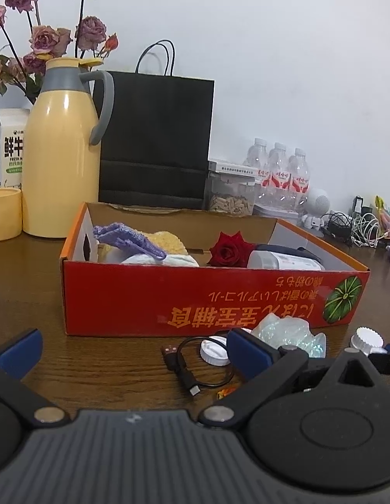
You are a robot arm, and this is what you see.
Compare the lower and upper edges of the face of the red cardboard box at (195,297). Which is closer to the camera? The upper edge.
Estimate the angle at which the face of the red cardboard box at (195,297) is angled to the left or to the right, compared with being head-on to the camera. To the right by 19 deg.
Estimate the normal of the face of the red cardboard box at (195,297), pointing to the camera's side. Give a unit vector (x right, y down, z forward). (0.27, 0.41, -0.87)
